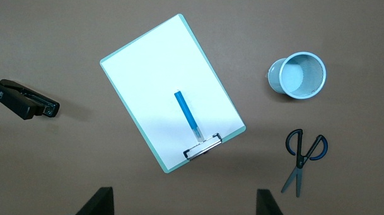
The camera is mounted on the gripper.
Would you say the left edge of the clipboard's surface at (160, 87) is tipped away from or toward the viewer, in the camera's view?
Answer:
Away.
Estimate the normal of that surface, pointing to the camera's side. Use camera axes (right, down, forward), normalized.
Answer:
x=-0.08, y=0.07, z=-0.99
